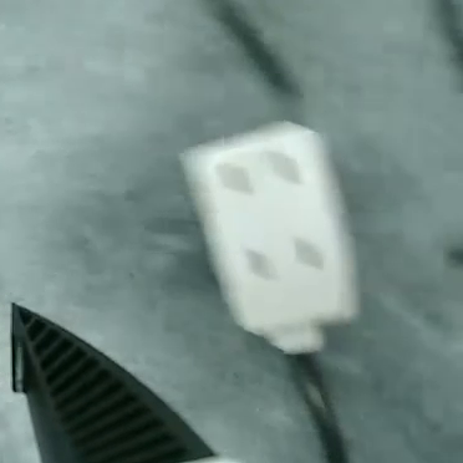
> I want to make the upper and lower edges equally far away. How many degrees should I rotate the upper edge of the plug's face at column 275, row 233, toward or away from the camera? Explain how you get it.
Normal (right, down, forward): x=0.04, y=0.04, z=-1.00
Result: Turn it 3° away from the camera.
